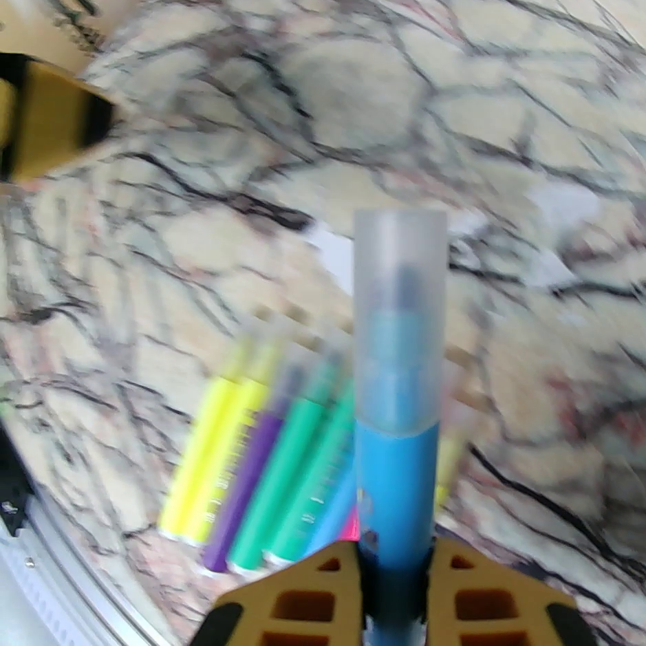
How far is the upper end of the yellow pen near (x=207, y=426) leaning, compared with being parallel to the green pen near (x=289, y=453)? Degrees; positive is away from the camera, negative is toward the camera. -1
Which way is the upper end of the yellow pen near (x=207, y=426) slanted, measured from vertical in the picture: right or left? right
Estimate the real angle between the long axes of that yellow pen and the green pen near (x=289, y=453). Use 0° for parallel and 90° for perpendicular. 1 degree
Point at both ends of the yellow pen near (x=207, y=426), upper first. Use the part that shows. (x=255, y=316) and (x=166, y=535)
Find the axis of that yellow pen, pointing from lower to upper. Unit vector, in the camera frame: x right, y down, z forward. [0.42, -0.90, 0.12]
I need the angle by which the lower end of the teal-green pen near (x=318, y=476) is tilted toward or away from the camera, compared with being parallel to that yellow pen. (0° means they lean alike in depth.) away from the camera by 1 degree
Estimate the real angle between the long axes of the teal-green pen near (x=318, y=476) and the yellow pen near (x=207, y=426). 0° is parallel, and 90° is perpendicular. 2 degrees
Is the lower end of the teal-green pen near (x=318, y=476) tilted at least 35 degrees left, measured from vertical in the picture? no
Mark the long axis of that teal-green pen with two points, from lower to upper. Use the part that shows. (x=282, y=564) and (x=356, y=385)
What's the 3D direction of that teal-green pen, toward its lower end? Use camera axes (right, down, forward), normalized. [-0.40, 0.91, -0.10]
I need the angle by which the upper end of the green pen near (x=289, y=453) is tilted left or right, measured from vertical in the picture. right by 24 degrees
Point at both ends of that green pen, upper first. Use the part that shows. (x=344, y=332) and (x=238, y=572)
